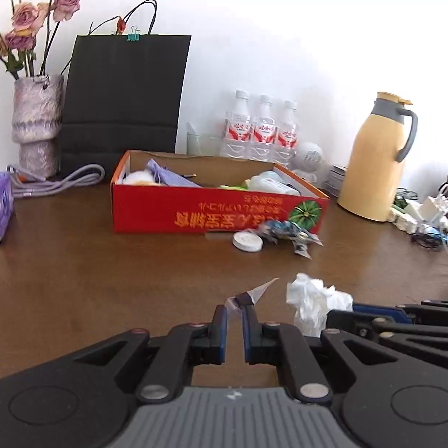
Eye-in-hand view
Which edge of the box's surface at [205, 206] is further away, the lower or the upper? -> lower
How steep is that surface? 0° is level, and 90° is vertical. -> 88°
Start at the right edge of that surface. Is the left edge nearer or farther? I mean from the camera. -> nearer
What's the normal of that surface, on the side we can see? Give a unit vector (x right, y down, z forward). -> x=0.23, y=0.48, z=-0.85
